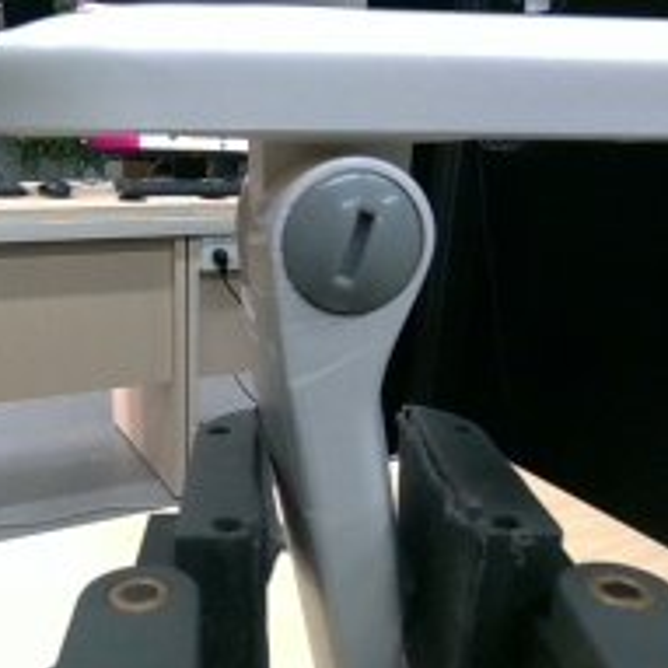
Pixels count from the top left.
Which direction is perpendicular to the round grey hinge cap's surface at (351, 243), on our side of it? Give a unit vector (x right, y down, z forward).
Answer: (0.20, 0.33, -0.92)
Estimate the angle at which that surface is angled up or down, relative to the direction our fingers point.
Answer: down by 8 deg
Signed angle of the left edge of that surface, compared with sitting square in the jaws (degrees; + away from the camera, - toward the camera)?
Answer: -8
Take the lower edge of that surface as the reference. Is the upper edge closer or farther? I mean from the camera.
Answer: closer
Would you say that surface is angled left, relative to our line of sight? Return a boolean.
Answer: false
